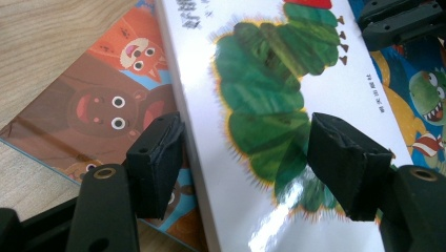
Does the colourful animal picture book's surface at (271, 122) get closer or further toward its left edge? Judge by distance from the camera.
closer

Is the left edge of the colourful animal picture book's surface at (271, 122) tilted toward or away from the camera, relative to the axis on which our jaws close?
toward the camera

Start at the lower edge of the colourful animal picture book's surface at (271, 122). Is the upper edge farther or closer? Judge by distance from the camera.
farther

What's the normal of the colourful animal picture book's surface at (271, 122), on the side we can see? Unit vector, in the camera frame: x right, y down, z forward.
(0.34, -0.23, -0.91)

